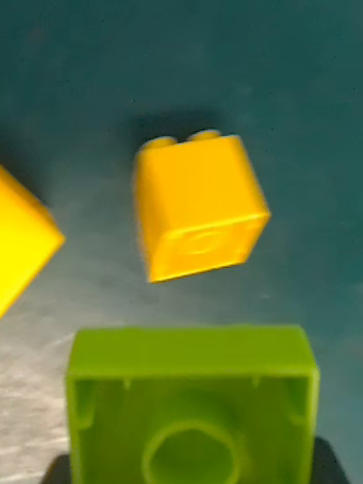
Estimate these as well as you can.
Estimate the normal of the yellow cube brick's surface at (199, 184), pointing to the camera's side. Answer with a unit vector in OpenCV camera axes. (0.23, -0.36, -0.91)
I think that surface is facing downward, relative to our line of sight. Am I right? no
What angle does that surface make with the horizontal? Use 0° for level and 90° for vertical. 39 degrees
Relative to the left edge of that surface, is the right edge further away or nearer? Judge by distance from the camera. further away
